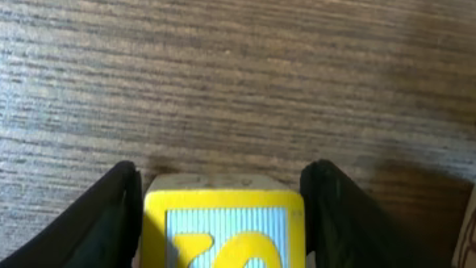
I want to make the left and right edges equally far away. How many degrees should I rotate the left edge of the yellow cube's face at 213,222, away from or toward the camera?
Turn it 2° away from the camera.

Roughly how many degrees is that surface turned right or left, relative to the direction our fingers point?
4° right.

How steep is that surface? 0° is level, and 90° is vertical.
3°.

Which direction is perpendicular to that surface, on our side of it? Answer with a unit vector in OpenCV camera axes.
x=0.09, y=0.04, z=-1.00

